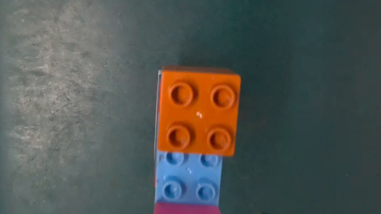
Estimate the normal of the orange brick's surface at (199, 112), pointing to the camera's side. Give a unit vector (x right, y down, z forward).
[0.13, 0.22, -0.97]
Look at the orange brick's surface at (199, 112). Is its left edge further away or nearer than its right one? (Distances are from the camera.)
Nearer.
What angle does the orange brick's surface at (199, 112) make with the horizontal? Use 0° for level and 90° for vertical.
2 degrees.
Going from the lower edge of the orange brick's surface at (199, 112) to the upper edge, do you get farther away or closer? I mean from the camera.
Closer.
